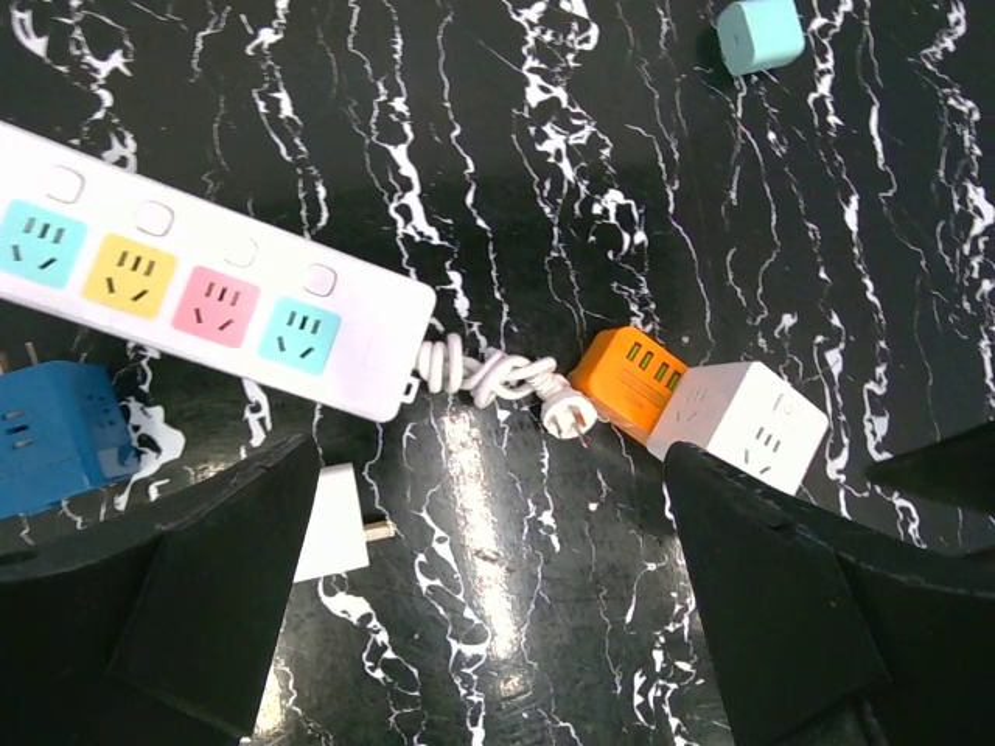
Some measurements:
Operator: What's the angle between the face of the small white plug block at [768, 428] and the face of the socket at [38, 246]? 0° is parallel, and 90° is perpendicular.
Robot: 3°
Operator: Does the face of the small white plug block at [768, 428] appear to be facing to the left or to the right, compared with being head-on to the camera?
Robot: right
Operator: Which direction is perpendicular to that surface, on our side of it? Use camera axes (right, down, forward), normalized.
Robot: x=0.28, y=-0.07, z=-0.96
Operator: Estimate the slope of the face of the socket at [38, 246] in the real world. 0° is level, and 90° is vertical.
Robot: 1°
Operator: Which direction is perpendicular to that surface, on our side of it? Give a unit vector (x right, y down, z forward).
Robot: x=0.25, y=-0.03, z=-0.97
